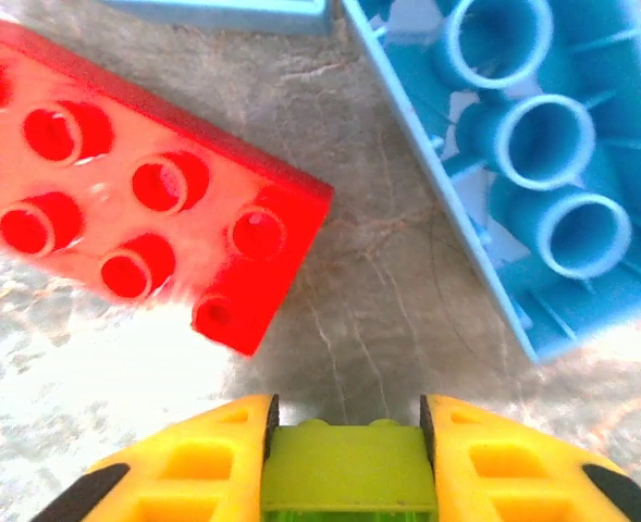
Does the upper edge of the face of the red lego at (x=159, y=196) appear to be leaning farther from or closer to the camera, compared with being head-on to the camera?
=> closer to the camera
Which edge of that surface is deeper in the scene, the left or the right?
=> the left edge
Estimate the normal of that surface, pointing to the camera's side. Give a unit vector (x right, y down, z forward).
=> (-0.07, 0.32, -0.94)
